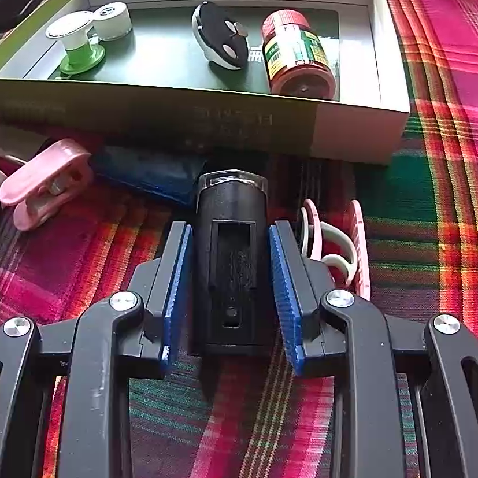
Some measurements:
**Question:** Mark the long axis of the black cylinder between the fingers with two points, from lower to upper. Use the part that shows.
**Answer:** (233, 355) and (229, 169)

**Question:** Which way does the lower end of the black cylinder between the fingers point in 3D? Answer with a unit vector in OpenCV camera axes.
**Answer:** (0.03, 0.97, -0.26)

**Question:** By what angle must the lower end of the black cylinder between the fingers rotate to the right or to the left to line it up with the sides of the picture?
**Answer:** Turn it to the left by 1 deg.

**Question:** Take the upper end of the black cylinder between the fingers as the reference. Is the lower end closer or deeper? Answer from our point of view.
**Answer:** Closer.

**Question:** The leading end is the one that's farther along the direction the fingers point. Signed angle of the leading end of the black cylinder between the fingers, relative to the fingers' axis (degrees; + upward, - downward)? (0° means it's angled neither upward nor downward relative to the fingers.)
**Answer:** 44

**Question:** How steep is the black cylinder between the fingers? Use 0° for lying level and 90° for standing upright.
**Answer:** 10 deg.

